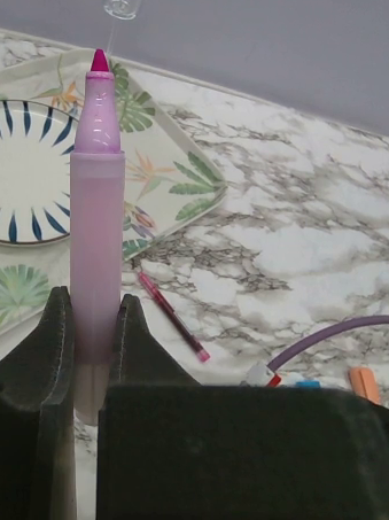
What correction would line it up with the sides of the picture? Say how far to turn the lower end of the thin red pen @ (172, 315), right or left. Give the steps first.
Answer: Ends: lower (206, 360); upper (140, 273)
Result: Turn it 37 degrees left
